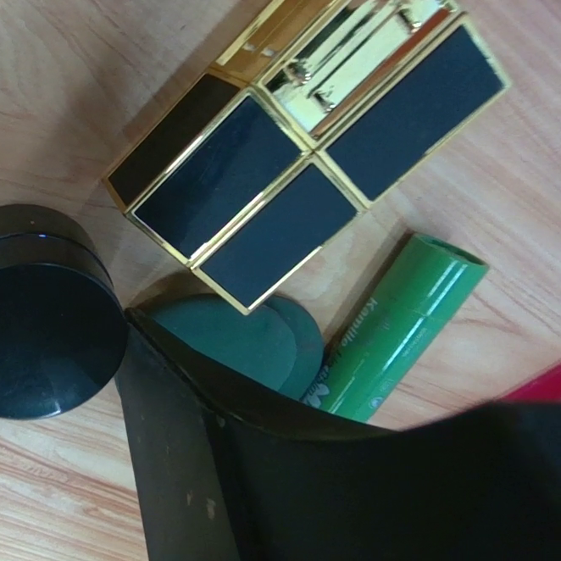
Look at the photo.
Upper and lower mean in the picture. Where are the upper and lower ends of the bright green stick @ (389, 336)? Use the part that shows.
(456, 246) and (328, 420)
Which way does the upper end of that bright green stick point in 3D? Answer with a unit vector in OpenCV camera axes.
x=0.47, y=-0.84, z=-0.27
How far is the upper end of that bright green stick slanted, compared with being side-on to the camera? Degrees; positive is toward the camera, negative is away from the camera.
16
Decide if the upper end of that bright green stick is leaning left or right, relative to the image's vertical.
right
